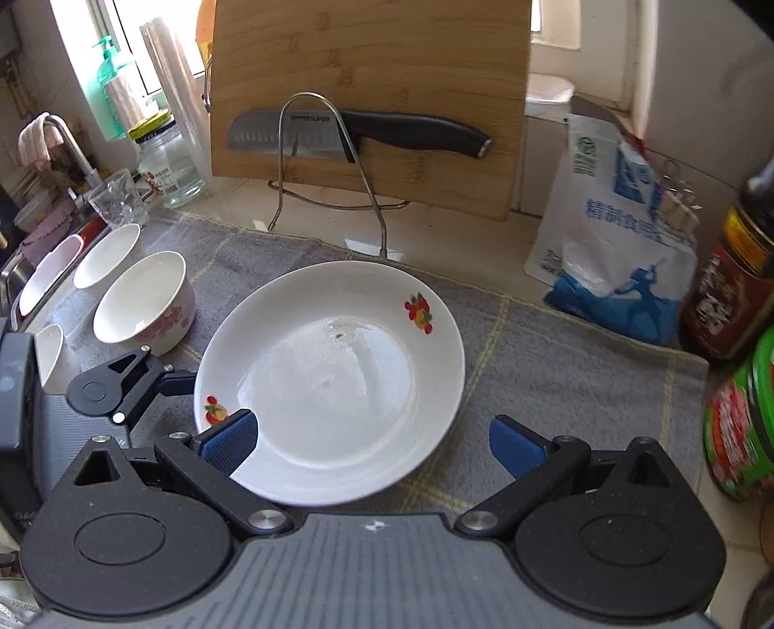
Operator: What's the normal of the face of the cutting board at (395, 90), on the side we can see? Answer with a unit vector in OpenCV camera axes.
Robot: x=-0.49, y=0.40, z=-0.77
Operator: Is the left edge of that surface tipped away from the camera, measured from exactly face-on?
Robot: yes
